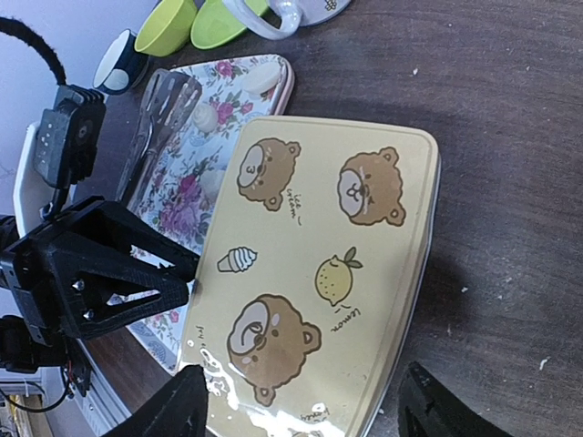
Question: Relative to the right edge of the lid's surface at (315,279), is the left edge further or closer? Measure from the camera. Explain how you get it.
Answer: Normal (right, down, forward): [-0.48, -0.25, -0.84]
Result: Further.

